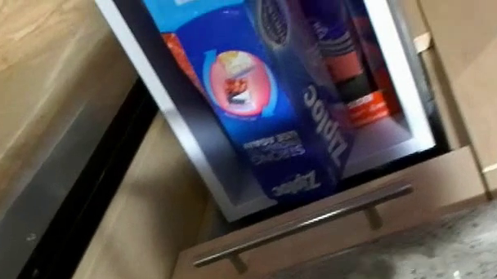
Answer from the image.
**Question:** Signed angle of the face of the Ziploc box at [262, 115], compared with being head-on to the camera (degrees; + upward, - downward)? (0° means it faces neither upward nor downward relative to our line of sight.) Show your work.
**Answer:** Normal (right, down, forward): x=-0.21, y=0.61, z=-0.77
Result: -36

